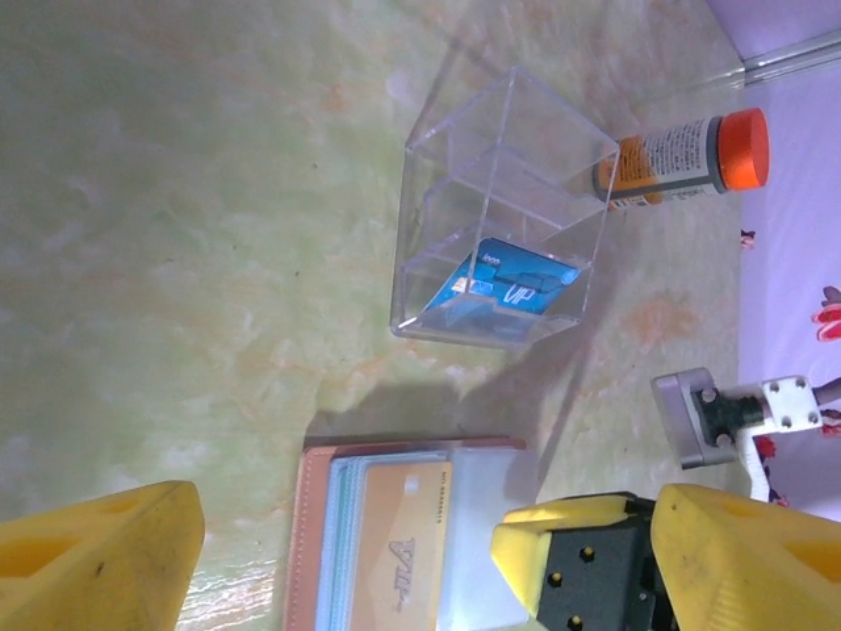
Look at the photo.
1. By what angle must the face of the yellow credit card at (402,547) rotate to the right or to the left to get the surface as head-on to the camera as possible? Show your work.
Normal (right, down, forward): (0.68, -0.01, -0.73)
Result: turn it left by 43 degrees
